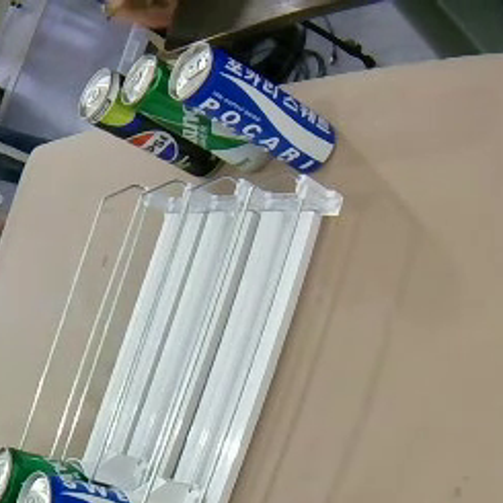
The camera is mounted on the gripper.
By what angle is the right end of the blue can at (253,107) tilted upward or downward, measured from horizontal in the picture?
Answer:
down by 31°
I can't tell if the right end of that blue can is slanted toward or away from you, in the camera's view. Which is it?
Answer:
away
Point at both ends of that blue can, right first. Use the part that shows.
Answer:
(329,156) and (176,62)
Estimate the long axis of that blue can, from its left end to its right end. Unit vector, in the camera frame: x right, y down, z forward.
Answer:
(0.73, 0.37, 0.57)
